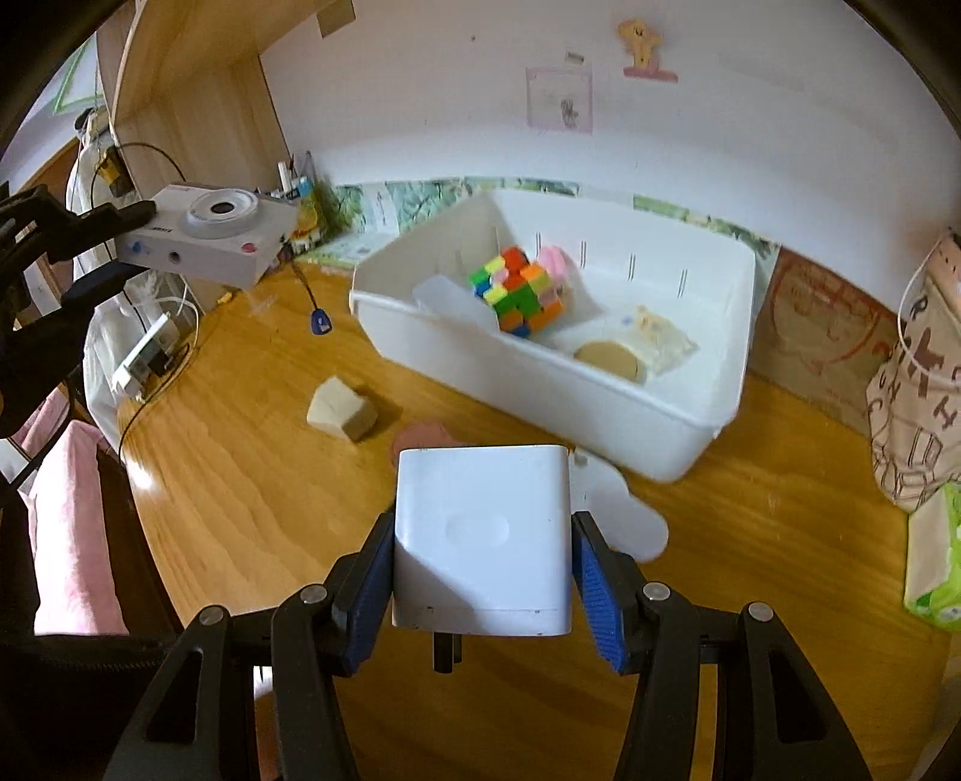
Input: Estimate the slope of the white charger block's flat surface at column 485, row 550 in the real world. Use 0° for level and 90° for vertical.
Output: 14 degrees.
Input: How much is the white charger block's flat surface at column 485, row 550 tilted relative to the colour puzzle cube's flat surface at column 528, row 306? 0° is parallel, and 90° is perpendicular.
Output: 77 degrees.
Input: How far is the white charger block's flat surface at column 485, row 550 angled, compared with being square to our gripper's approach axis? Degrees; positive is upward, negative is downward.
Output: 37
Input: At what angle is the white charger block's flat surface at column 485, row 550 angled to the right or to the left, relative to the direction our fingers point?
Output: Left by 12 degrees.
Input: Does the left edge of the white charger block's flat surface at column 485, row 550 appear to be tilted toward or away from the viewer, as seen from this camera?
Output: Away.
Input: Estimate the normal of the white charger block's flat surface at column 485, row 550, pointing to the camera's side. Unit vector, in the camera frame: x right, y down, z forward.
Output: (-0.18, -0.45, -0.88)
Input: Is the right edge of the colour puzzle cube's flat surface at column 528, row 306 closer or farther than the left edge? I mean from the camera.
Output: Farther.
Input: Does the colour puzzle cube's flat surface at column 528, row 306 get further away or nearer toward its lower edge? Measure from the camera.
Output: Further away.
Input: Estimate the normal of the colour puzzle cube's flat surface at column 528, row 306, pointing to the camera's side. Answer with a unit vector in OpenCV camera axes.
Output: (0.39, 0.63, -0.67)
